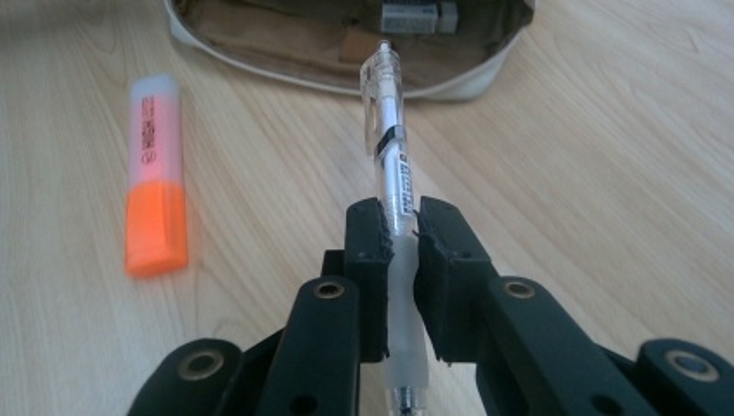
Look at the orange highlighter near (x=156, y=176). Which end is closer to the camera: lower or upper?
lower
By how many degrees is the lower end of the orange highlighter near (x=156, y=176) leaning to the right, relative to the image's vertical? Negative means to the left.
1
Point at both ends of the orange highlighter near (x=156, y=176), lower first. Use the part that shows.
(x=157, y=275) and (x=155, y=73)
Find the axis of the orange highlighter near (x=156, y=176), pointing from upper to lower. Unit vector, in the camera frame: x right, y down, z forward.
(0.28, 0.83, -0.48)
